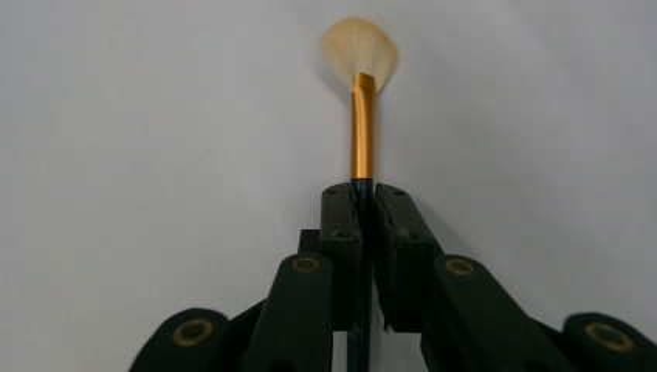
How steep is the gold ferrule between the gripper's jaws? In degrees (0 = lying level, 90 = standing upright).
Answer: 3°
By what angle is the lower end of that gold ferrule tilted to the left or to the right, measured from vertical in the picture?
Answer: to the left by 1°
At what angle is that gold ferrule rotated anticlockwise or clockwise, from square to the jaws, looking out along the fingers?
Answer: clockwise by 1°
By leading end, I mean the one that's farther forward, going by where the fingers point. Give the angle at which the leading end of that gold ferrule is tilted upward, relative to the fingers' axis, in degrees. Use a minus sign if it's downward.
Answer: 68
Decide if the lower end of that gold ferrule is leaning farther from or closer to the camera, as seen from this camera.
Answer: closer to the camera
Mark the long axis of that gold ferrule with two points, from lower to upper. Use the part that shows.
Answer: (362, 177) and (363, 73)
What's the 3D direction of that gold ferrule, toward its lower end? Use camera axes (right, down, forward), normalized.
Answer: (-0.02, 1.00, -0.09)
